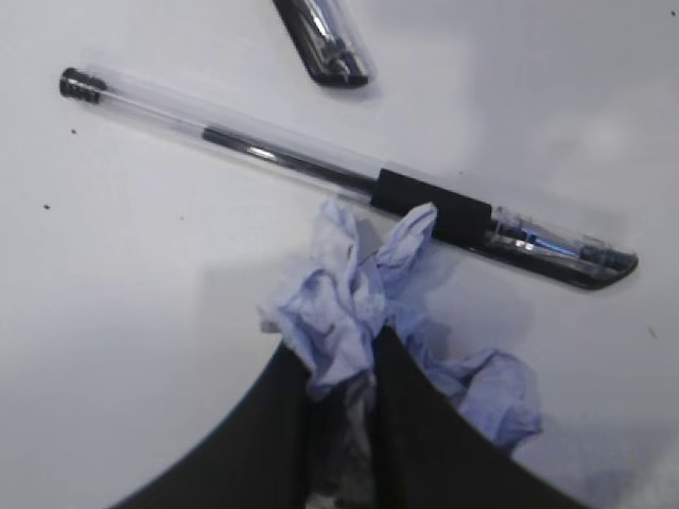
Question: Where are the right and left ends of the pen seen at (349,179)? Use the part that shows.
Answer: (630,280) and (61,73)

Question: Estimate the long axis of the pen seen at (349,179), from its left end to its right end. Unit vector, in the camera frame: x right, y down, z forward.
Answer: x=0.93, y=0.35, z=-0.06

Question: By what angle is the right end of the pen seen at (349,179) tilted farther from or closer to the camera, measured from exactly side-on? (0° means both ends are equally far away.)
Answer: Closer by 7 deg.

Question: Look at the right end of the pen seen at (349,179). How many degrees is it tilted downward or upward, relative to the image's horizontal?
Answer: Down by 20 deg.

